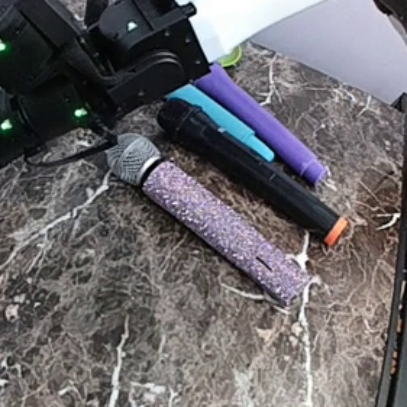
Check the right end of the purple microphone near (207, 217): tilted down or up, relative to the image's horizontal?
down

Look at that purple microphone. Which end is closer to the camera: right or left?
right

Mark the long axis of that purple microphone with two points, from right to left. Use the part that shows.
(300, 293) and (112, 144)

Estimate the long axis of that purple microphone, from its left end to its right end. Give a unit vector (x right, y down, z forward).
x=0.77, y=0.60, z=-0.22

